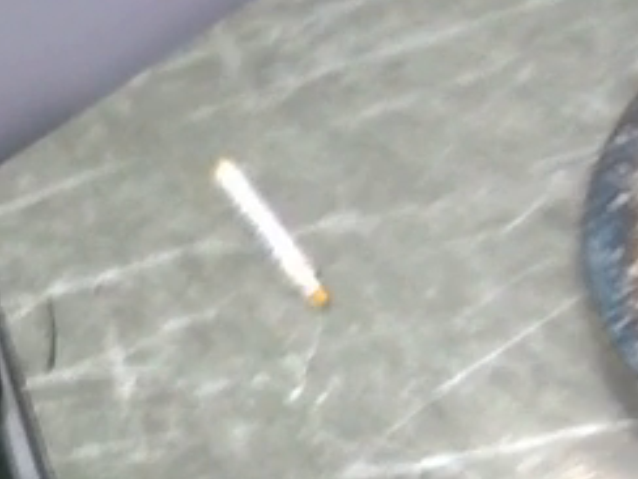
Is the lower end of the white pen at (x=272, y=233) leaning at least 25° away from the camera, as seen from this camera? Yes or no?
No
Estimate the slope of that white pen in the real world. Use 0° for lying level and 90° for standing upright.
0°
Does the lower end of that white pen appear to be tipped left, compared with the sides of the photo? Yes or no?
No
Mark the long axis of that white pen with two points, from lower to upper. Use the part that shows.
(x=324, y=305) and (x=220, y=161)
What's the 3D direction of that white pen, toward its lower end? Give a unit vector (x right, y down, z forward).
[0.45, 0.60, -0.66]
